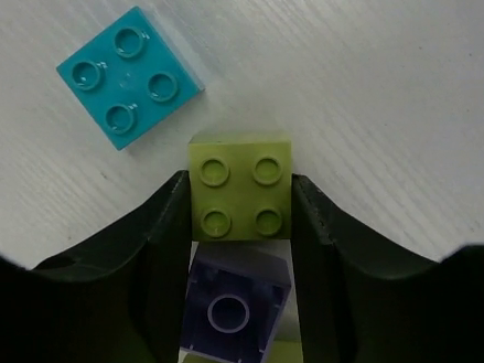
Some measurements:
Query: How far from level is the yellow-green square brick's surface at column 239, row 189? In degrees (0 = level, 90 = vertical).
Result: 5 degrees
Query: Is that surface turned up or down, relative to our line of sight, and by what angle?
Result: down by 12 degrees
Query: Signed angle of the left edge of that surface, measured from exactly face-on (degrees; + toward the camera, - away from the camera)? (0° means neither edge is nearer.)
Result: -3
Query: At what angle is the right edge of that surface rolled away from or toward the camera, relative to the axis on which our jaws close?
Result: toward by 2 degrees
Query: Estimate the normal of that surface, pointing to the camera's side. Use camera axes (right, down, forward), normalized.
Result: [-0.05, 0.19, -0.98]
